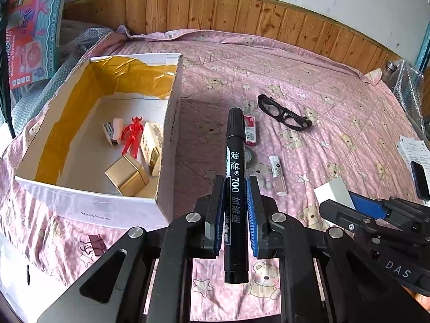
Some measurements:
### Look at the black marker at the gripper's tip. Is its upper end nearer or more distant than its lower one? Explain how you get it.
Ends: upper (234,107); lower (237,284)
Axis, lower to upper (right, down, forward): (0.05, -0.87, 0.50)
Result: more distant

